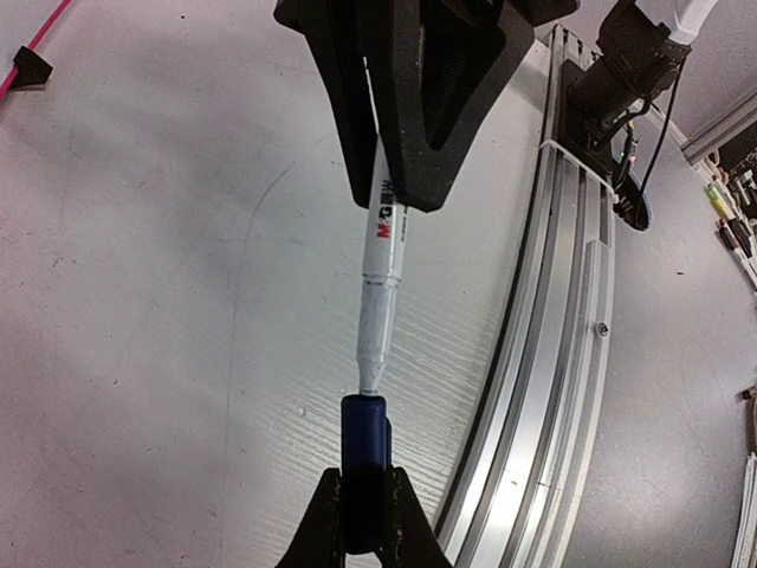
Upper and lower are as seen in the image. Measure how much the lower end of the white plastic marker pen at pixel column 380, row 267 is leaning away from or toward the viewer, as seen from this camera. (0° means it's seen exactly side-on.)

7 deg toward

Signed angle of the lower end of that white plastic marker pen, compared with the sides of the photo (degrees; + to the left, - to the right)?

4

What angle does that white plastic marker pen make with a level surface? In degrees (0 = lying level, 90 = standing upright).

19 deg

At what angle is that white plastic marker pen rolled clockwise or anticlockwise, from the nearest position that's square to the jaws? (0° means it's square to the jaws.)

5 deg clockwise

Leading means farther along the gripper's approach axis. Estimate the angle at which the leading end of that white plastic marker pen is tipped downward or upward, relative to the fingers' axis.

60 deg up

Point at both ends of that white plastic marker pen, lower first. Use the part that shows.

column 370, row 395 and column 388, row 139

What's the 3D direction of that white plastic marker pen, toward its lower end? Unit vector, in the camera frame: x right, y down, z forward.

(-0.07, 1.00, -0.06)

